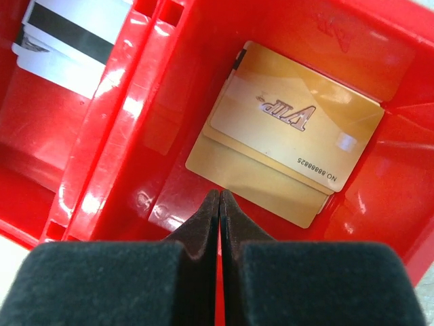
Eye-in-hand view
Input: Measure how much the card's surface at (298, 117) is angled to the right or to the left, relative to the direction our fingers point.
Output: Left by 8 deg.
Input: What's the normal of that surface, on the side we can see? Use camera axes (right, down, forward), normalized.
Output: x=-0.12, y=0.11, z=-0.99
